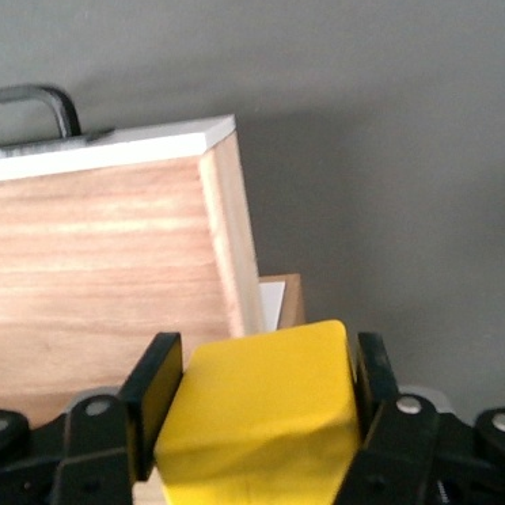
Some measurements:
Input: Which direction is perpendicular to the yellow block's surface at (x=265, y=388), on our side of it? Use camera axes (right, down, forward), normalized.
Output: (-0.19, -0.90, -0.38)
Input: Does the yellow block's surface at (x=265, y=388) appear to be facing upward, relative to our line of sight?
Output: yes
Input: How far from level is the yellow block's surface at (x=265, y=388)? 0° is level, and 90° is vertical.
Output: 89°
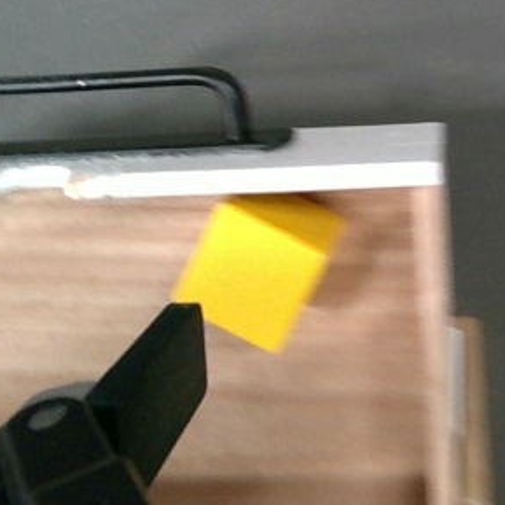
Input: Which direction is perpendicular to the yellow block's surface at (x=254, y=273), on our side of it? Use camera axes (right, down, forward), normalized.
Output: (-0.28, 0.41, -0.87)
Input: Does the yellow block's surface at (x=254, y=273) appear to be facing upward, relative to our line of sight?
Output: no
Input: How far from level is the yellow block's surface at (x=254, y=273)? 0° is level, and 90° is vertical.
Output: 2°
